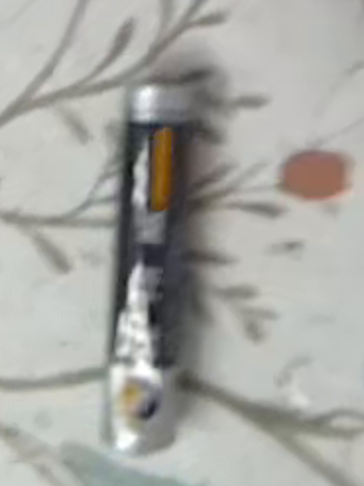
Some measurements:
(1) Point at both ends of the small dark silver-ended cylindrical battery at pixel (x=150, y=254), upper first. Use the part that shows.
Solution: (x=164, y=72) and (x=134, y=454)
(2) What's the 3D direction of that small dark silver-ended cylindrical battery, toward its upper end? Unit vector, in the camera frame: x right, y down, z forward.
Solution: x=0.08, y=-0.95, z=-0.30
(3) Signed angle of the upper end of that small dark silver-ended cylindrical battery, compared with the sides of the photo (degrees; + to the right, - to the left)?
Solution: 4
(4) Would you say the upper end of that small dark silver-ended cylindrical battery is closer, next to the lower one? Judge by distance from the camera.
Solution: Yes
